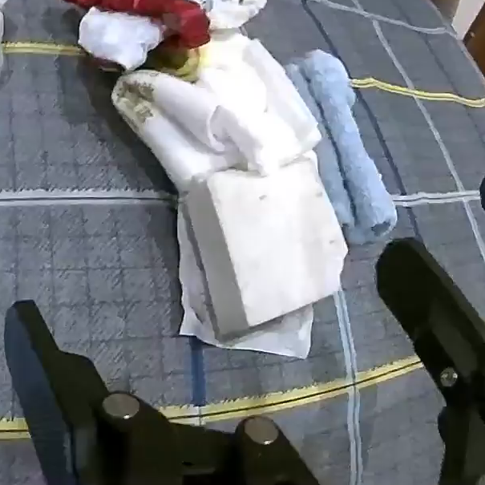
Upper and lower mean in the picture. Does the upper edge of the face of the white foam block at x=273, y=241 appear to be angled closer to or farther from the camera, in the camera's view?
Farther from the camera.

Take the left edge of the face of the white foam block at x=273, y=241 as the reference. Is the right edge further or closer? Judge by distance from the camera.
Further.

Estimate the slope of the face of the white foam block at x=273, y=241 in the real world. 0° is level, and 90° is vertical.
9°.

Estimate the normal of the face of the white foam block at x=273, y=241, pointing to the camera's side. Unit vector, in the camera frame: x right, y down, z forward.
[0.48, -0.30, -0.82]

